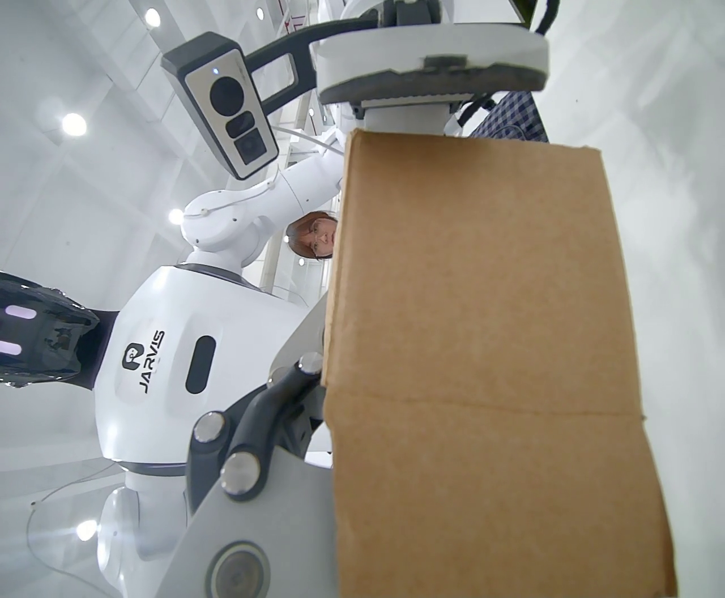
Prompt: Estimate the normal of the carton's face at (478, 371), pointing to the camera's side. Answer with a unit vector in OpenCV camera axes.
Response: x=-0.02, y=-0.28, z=-0.96

